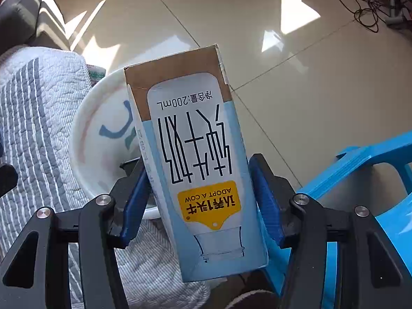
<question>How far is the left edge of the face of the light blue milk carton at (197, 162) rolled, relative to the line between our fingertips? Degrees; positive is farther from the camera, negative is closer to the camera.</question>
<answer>0</answer>
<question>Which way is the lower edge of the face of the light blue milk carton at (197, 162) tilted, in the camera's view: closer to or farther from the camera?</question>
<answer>Farther</answer>
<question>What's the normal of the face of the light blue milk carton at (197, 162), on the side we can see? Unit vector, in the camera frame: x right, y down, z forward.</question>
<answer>(0.02, 0.12, -0.99)</answer>
